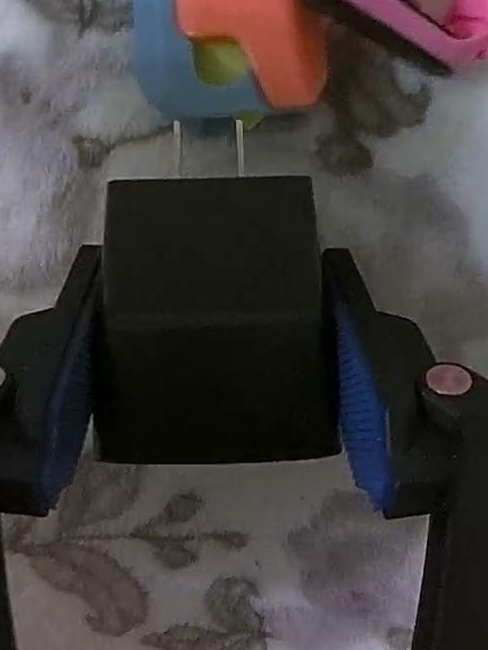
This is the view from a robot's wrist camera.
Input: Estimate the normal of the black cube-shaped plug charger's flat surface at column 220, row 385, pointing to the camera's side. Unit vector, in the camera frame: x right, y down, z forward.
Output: [0.06, 0.24, -0.97]
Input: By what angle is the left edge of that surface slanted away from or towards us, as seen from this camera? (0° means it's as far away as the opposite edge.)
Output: 1° towards
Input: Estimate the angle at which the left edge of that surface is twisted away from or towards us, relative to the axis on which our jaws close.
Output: 0°
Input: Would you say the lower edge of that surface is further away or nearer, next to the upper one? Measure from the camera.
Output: Further away
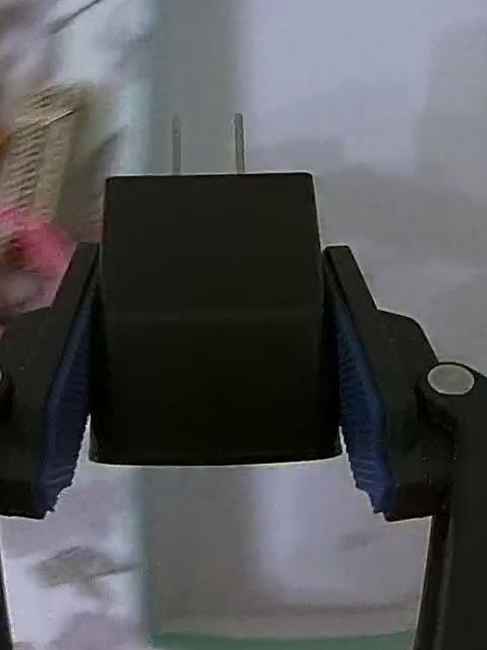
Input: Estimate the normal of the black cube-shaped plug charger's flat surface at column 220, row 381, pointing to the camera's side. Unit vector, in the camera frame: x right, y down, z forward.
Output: [0.04, 0.13, -0.99]
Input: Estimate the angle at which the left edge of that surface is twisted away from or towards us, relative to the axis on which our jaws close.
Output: 1° away
